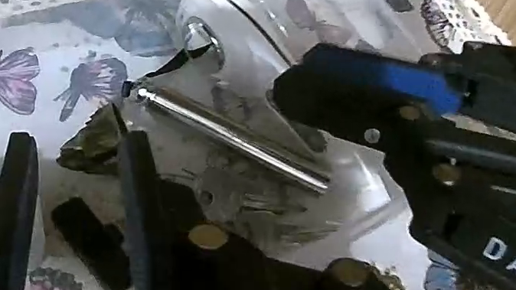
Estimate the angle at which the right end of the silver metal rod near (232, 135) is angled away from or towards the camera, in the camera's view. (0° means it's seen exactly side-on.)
4° away from the camera.

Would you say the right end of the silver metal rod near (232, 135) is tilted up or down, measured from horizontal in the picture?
Down.

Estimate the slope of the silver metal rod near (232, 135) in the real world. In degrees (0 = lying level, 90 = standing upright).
1°.

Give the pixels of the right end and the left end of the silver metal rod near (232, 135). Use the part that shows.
(328, 186) and (135, 83)

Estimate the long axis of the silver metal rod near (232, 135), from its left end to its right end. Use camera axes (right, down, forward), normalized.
x=0.87, y=0.47, z=0.13

